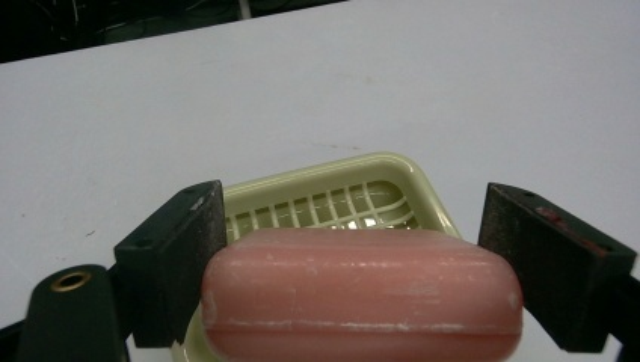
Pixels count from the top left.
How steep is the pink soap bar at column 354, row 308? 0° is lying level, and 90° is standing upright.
1°
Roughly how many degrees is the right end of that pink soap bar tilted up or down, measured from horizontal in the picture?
4° down
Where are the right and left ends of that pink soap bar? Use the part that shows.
column 525, row 320 and column 200, row 296
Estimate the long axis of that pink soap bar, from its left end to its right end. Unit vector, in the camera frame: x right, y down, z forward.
x=1.00, y=0.06, z=-0.04
